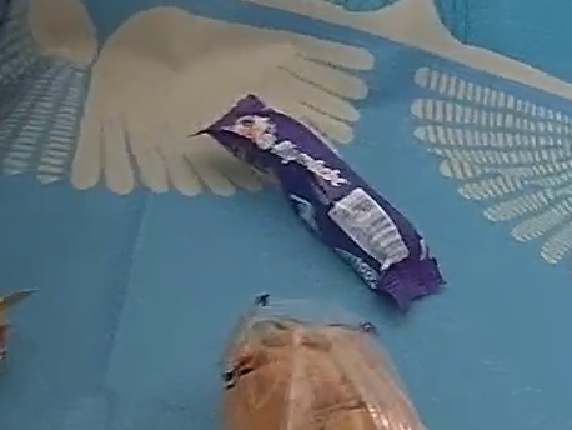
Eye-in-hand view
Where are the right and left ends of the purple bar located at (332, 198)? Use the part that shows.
(431, 299) and (231, 99)
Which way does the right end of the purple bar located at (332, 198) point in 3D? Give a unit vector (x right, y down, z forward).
[0.64, 0.66, -0.39]
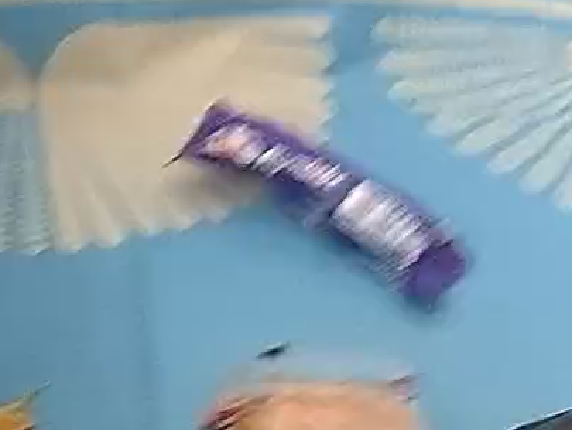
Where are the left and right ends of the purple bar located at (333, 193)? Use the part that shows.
(205, 110) and (458, 283)
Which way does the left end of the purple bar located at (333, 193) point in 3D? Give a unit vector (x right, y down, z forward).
[-0.77, -0.53, 0.36]
